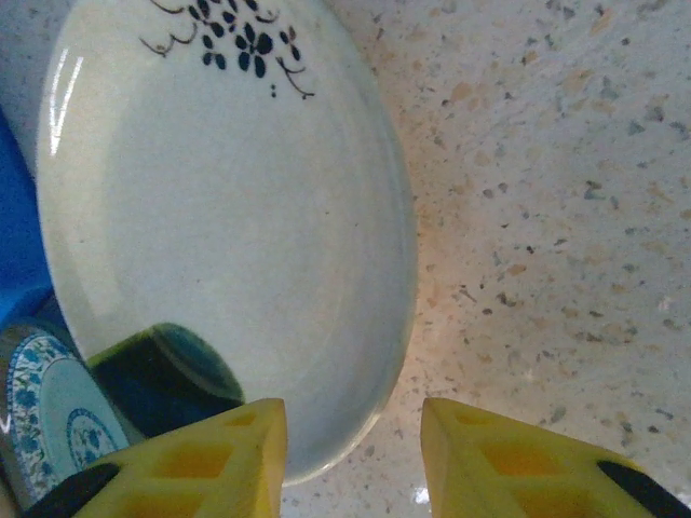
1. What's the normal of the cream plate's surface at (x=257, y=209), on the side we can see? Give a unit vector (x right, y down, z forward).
(-0.52, 0.18, -0.83)
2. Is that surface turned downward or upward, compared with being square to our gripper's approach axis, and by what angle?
14 degrees upward
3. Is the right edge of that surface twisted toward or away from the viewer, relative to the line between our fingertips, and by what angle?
31 degrees toward the viewer
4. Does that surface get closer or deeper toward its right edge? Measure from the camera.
Closer
